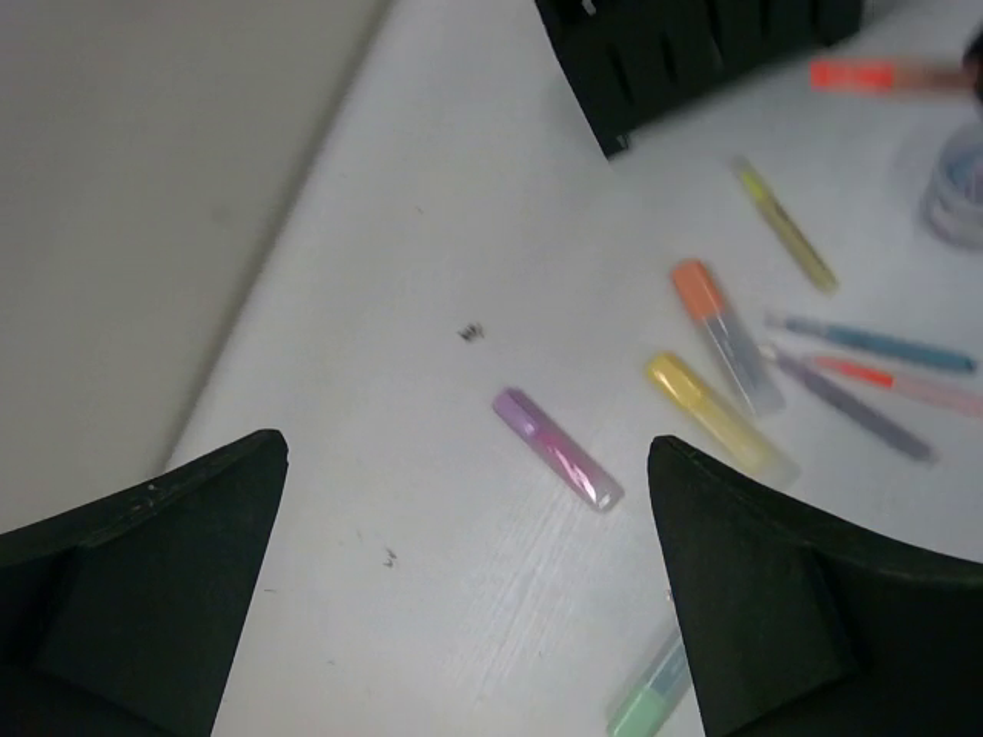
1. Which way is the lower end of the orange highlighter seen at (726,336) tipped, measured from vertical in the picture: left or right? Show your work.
Ends: lower (771,413); upper (682,262)
Result: Right.
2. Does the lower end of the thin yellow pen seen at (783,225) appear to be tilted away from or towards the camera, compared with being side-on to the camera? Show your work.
Ends: lower (831,292); upper (735,159)
Axis, upper to lower (right, down, forward): [0.36, 0.85, -0.39]
Result: Towards the camera.
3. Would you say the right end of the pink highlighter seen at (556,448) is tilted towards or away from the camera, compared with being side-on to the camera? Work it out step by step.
Ends: right (614,505); left (499,393)
Axis, left to right (right, down, forward): [0.67, 0.64, -0.38]
Result: Towards the camera.
